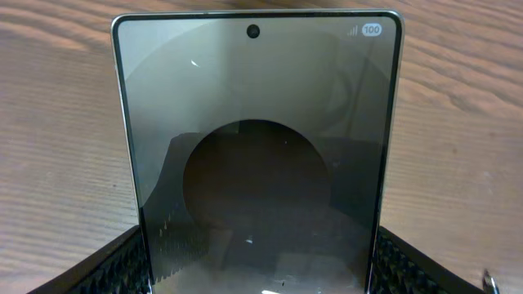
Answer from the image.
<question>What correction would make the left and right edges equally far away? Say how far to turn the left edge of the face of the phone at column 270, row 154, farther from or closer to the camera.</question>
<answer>turn it 2° closer to the camera</answer>
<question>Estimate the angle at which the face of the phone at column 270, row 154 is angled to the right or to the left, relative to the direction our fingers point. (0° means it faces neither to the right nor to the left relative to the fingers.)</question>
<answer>3° to the left</answer>
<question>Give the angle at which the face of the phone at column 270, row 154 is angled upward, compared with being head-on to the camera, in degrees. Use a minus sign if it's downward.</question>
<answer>-18</answer>
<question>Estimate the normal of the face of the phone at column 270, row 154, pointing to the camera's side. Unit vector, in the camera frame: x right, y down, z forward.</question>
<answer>[-0.06, 0.28, -0.96]</answer>
